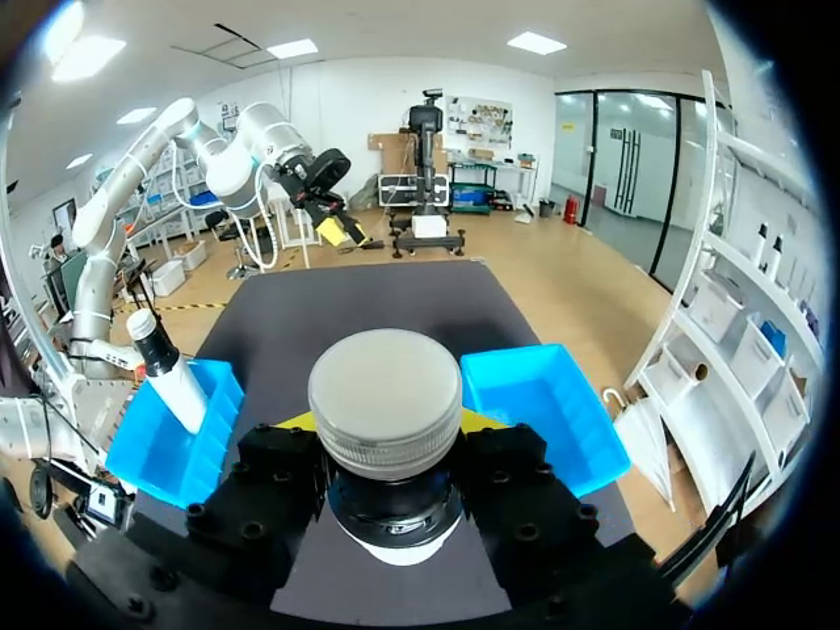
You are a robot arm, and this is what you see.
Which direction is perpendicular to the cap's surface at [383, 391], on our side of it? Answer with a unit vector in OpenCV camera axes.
x=0.02, y=-0.76, z=-0.65
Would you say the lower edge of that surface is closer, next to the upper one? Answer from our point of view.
Yes
